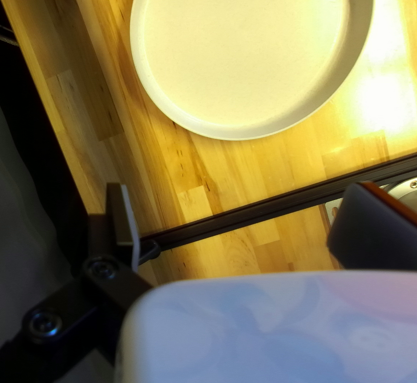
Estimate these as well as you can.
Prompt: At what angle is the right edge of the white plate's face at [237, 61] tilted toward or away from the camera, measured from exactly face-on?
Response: Away by 14 deg.

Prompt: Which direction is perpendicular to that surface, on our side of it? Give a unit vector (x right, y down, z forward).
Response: [0.18, 0.24, -0.95]

